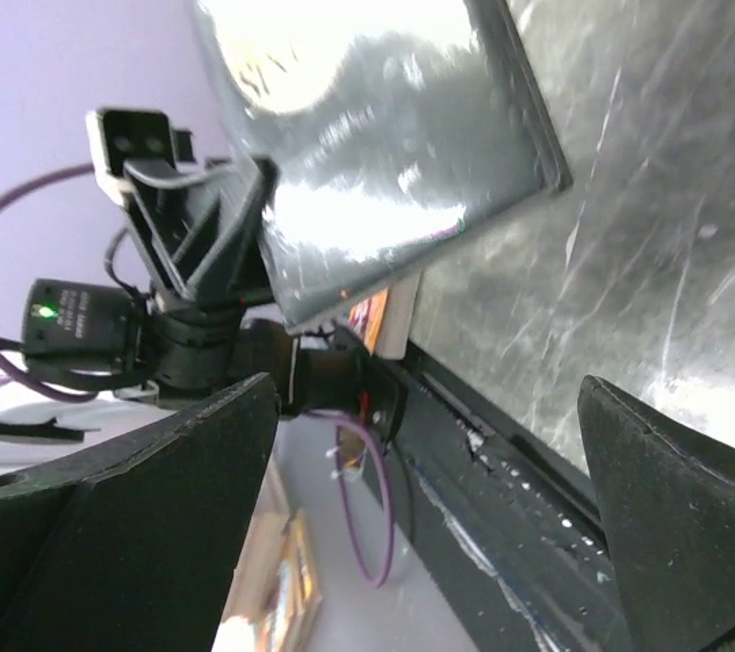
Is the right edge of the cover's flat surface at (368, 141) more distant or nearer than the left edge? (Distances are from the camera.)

nearer

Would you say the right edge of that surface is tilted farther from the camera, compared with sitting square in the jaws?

no

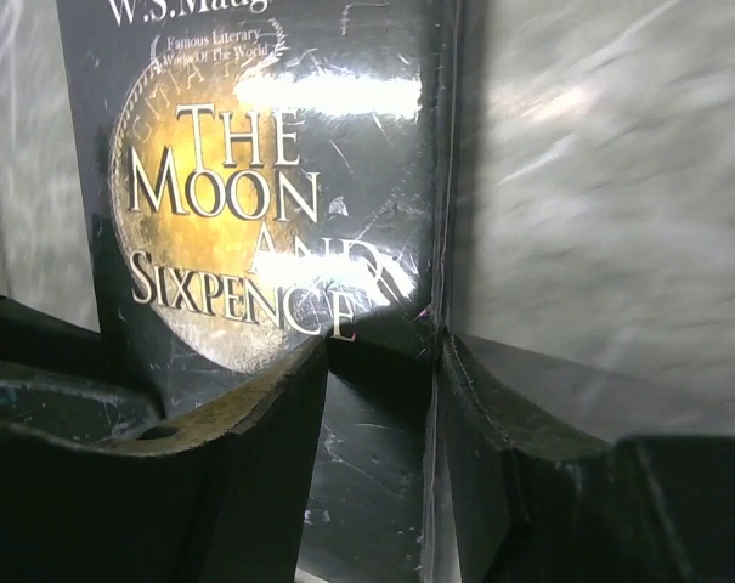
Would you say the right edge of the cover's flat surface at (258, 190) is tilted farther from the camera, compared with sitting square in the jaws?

no

